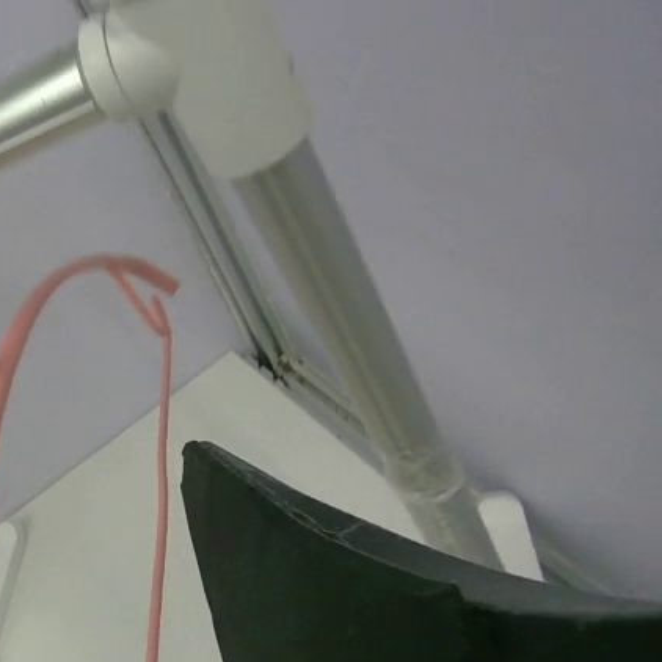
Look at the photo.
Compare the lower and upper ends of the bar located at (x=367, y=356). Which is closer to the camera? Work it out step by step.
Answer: Ends: upper (x=268, y=161); lower (x=476, y=575)
Axis, lower to upper (right, down, forward): [-0.32, -0.65, -0.69]
Result: The upper end
